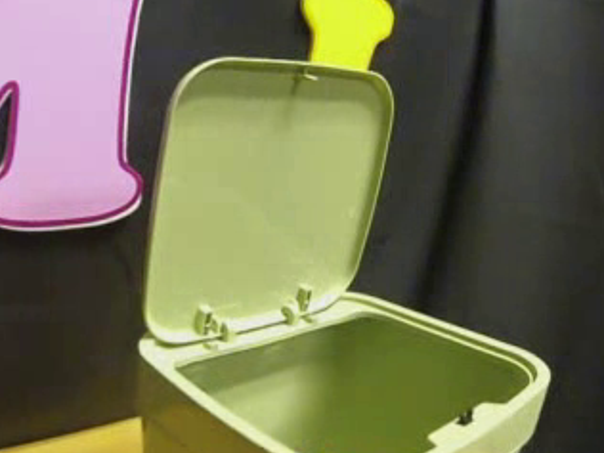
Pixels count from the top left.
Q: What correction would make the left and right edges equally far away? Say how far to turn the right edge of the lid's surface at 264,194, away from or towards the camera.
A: turn it towards the camera by 43°
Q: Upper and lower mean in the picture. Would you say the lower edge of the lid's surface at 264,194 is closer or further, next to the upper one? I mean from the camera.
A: further
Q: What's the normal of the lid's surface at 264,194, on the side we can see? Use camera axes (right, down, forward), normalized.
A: (0.69, 0.32, -0.64)
